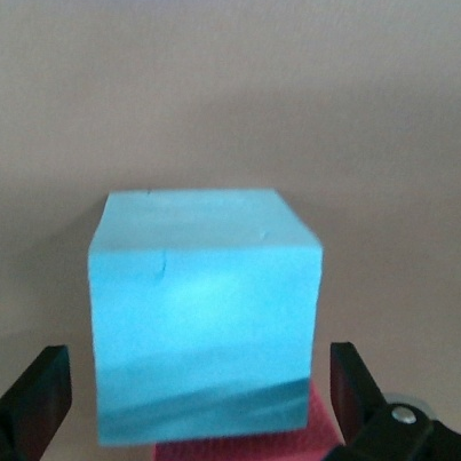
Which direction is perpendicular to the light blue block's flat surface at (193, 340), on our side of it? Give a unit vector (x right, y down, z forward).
[0.13, 0.33, -0.94]
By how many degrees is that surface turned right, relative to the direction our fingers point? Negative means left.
7
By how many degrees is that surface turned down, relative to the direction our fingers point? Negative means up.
7
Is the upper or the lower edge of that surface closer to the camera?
the upper edge
